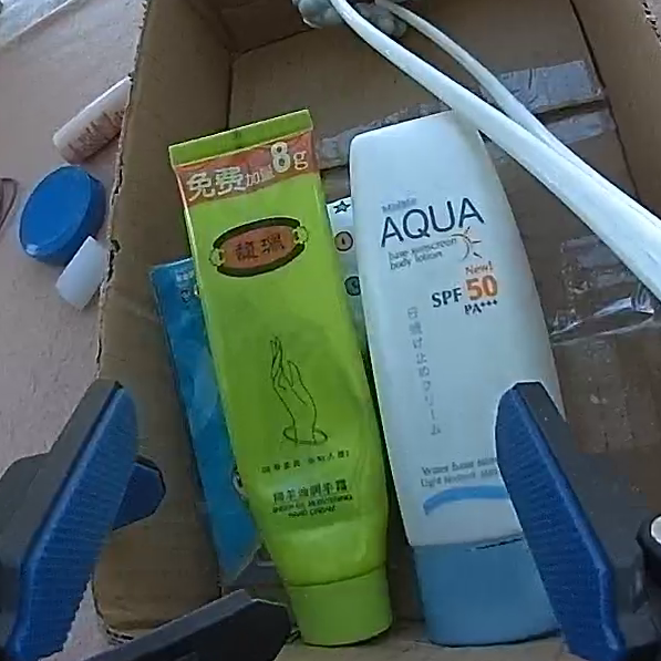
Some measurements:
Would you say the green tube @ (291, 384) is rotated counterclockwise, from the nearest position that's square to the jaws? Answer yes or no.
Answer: yes
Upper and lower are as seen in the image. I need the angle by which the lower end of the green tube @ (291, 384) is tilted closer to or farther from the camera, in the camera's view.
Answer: 9° closer
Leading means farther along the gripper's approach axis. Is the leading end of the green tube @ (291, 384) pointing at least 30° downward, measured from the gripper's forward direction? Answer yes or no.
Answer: no
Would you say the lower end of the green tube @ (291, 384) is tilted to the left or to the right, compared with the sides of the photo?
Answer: right
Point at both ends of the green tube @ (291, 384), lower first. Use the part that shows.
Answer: (350, 643) and (239, 122)
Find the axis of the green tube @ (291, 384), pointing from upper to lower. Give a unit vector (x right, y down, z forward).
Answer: (0.22, 0.96, -0.19)
